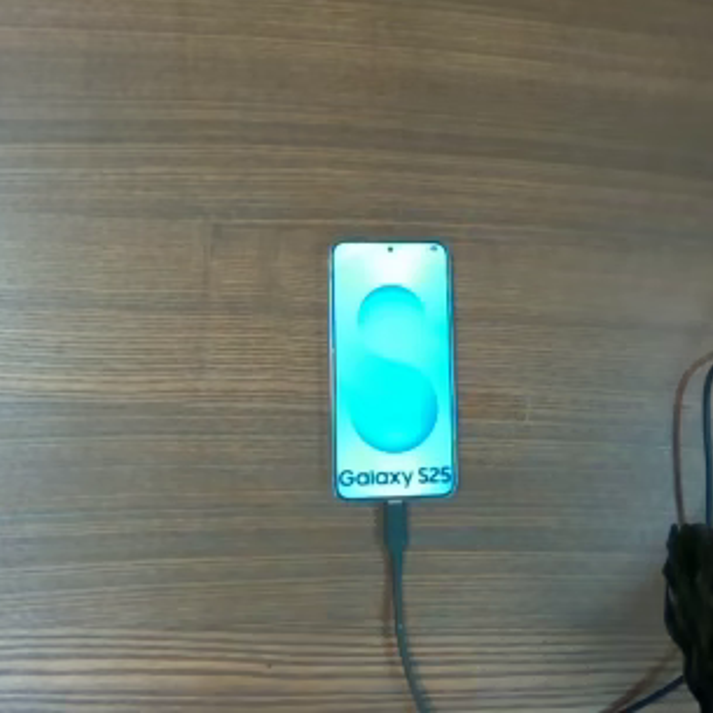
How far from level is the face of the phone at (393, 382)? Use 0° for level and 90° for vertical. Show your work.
Normal (right, down, forward): [0.17, -0.03, -0.99]
Up: [0.20, -0.04, -0.98]
Result: 2°
